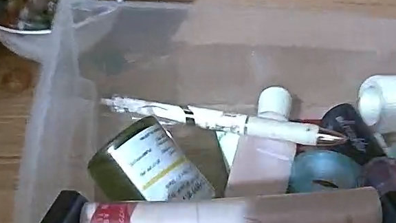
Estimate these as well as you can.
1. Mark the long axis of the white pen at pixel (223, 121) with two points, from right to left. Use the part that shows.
(346, 140) and (101, 100)
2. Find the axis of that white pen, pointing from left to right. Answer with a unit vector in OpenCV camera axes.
[0.95, 0.16, -0.27]
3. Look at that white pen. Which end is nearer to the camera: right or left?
right
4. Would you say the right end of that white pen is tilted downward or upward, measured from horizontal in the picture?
down
